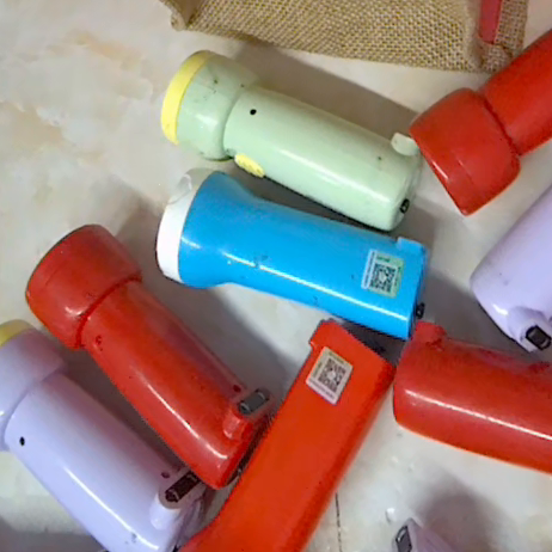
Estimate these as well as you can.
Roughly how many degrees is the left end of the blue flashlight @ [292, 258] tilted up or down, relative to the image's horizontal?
17 degrees up

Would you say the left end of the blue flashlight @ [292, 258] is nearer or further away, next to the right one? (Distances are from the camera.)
further away

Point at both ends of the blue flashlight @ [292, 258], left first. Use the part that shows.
[162, 219] and [421, 297]

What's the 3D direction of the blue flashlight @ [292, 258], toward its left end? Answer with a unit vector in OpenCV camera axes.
[-0.93, -0.27, 0.23]

